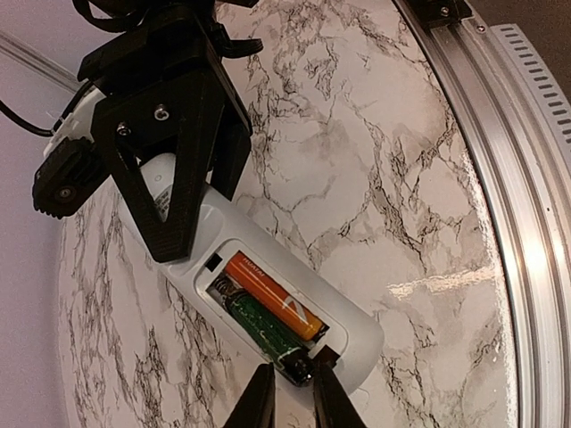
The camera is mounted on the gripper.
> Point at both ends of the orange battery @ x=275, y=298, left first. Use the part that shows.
x=230, y=260 and x=321, y=336
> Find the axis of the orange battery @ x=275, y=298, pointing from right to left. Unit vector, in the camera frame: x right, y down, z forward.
x=-0.76, y=-0.56, z=0.33
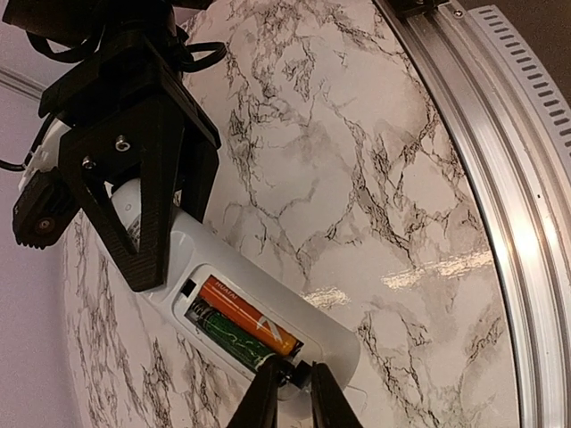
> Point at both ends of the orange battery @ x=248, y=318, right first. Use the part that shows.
x=295, y=350 and x=202, y=284
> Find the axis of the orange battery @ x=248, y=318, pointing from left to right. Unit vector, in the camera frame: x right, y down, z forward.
x=0.83, y=0.50, z=-0.26
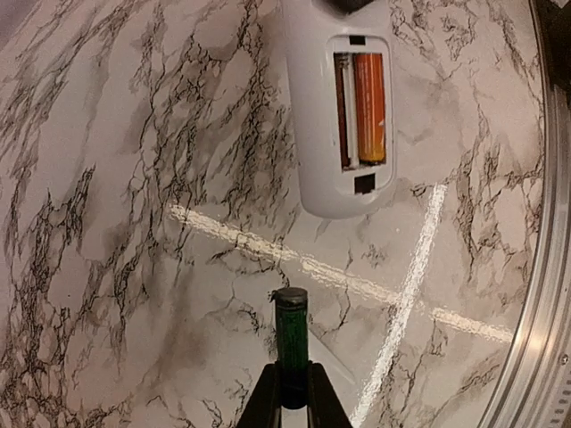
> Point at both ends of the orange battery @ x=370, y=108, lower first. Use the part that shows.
x=372, y=162 and x=367, y=53
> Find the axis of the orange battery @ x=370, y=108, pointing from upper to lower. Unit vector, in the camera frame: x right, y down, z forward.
x=0.10, y=0.92, z=0.39
